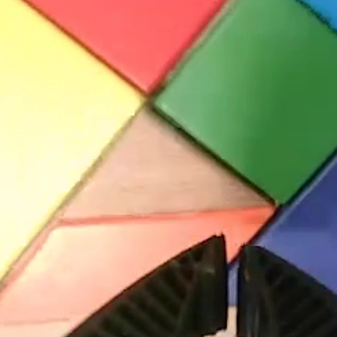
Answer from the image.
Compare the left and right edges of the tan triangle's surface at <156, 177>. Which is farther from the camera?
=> Left
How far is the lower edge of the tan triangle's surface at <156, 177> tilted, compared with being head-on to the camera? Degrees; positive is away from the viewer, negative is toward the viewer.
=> 20
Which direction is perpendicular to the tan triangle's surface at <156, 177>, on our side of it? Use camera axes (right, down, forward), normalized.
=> x=-0.18, y=0.33, z=-0.93
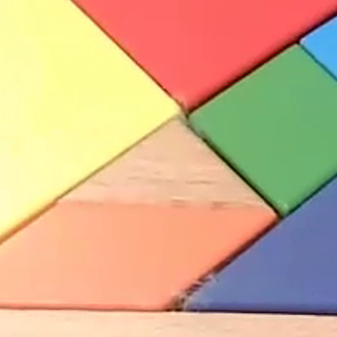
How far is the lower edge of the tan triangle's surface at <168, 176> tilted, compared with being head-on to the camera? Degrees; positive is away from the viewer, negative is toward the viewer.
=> -30
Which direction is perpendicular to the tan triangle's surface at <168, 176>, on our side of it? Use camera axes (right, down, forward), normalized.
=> x=-0.21, y=-0.50, z=-0.84
